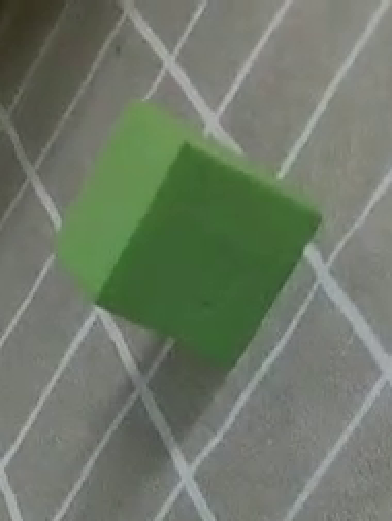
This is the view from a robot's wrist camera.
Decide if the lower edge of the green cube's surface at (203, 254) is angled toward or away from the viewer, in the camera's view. Away.
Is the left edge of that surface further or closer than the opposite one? Closer.
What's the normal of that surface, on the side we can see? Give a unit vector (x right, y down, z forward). x=0.30, y=0.33, z=-0.89
